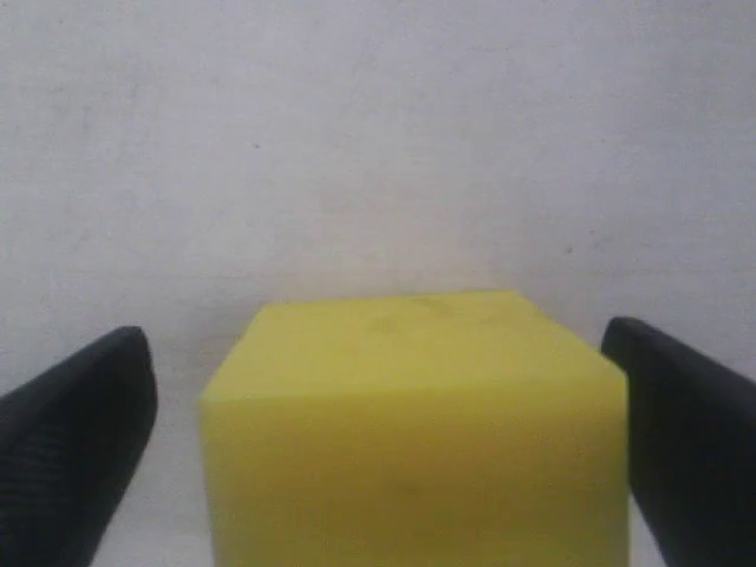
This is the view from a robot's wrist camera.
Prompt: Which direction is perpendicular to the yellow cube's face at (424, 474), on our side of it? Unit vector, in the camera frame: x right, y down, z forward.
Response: x=0.04, y=0.12, z=-0.99

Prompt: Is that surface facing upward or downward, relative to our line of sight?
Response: downward

